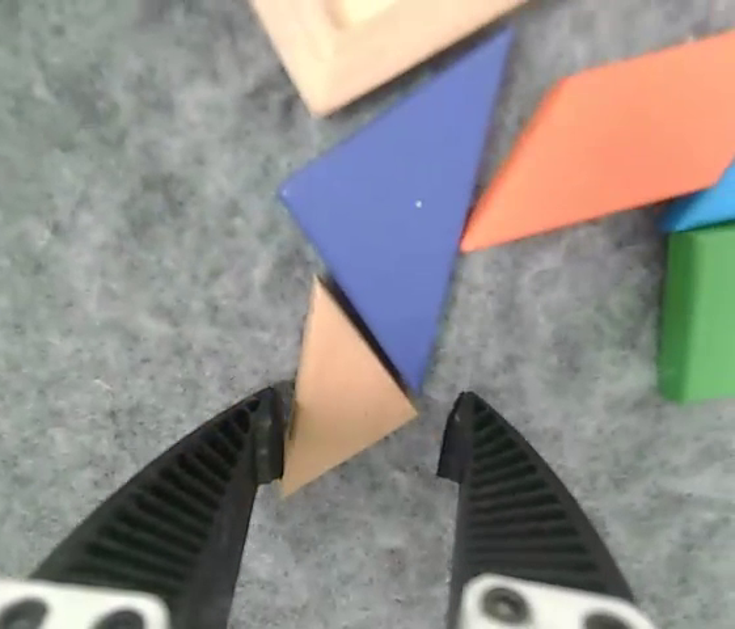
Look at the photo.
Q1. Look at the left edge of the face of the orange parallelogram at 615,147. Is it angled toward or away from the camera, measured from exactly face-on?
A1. Toward the camera.

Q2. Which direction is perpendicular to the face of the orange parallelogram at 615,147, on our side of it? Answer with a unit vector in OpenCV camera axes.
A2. x=0.14, y=0.28, z=-0.95

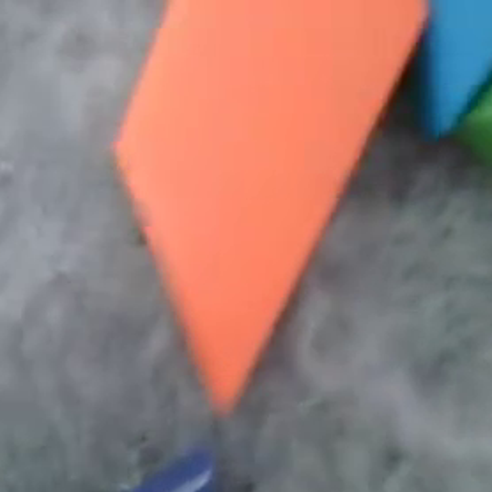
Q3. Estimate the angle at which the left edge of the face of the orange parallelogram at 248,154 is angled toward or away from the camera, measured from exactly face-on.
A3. 13 degrees toward the camera.

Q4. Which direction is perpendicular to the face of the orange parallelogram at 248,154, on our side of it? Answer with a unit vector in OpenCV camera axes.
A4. x=0.22, y=0.13, z=-0.97

